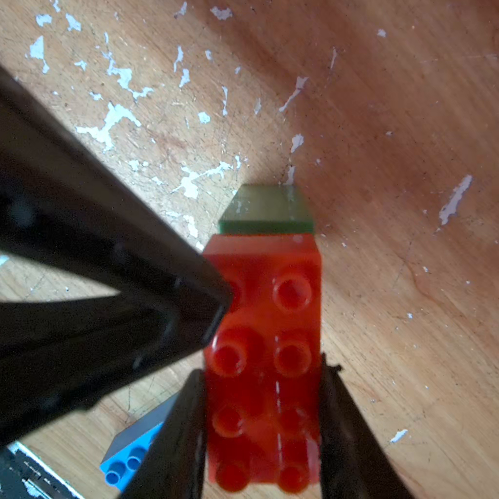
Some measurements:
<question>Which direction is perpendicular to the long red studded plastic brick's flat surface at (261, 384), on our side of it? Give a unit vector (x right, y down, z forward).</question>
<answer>(-0.08, 0.25, -0.96)</answer>
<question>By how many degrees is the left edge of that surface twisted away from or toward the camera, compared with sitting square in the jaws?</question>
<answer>away by 2°</answer>
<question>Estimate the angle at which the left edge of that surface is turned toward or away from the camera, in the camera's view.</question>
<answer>away by 3°</answer>
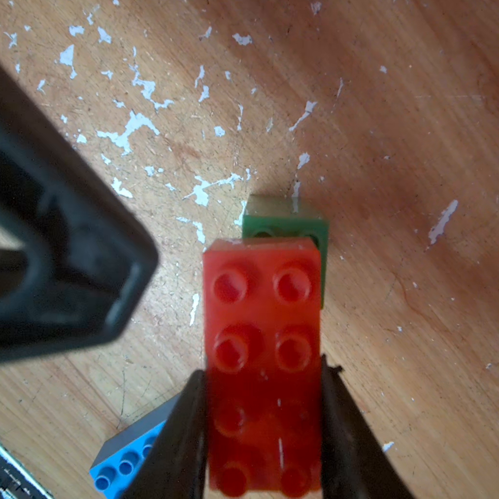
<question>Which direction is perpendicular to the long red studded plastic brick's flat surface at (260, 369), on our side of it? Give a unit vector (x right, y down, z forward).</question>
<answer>(-0.06, 0.14, -0.99)</answer>
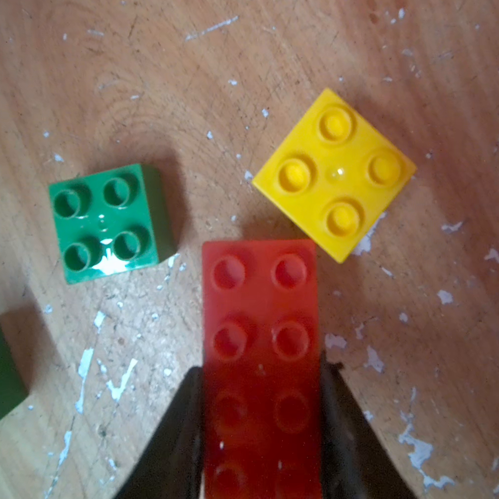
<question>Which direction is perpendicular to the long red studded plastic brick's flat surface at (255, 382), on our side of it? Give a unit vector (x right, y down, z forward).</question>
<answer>(-0.02, 0.03, -1.00)</answer>
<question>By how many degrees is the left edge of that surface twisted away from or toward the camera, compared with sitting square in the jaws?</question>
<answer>toward by 2°</answer>
